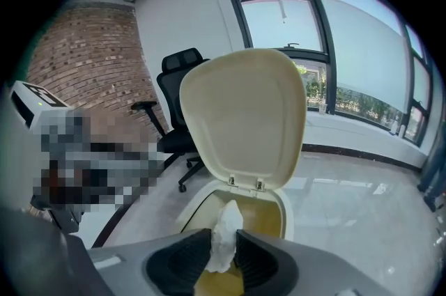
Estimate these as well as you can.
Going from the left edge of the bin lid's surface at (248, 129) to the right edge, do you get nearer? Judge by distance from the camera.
yes

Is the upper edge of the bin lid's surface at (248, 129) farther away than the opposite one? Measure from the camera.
no

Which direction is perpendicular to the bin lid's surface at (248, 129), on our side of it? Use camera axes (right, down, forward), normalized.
x=-0.42, y=0.47, z=-0.78

